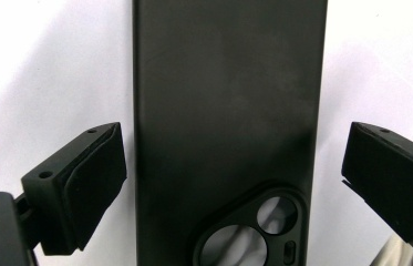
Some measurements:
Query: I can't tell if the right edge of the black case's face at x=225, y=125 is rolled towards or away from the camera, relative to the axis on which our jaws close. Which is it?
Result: Away
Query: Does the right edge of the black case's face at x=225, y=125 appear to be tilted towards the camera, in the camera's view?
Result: No
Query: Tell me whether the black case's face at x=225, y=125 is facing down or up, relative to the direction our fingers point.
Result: Up
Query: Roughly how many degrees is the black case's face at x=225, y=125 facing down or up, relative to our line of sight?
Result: Down by 5 deg
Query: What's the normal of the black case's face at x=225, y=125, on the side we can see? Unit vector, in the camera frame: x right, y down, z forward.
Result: (0.09, 0.12, -0.99)
